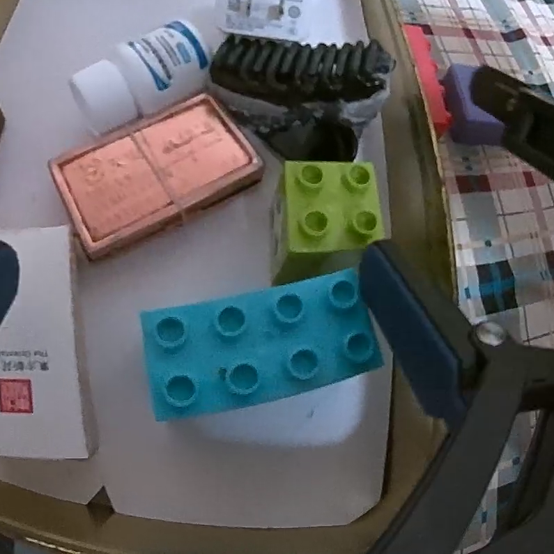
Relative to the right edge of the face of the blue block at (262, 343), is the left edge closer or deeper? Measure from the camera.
closer

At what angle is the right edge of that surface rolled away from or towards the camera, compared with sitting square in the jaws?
towards the camera by 1 degree

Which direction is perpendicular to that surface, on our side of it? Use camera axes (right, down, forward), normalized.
[0.18, -0.22, -0.96]

